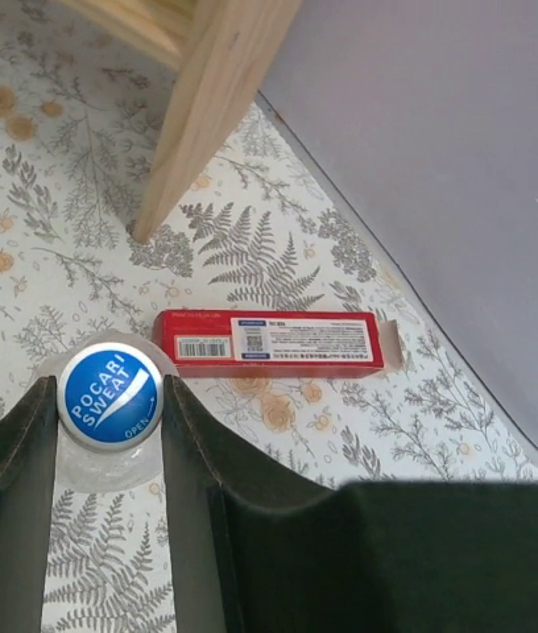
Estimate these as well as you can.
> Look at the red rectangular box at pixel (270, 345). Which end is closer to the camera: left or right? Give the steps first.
Ends: left (153, 344); right (401, 345)
Axis, right to left (right, down, forward): x=-0.92, y=-0.01, z=-0.40
Result: Left.
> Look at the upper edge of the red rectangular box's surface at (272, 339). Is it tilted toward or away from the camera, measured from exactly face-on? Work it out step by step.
Normal (right, down, forward): x=0.39, y=-0.31, z=-0.87
Result: Away.
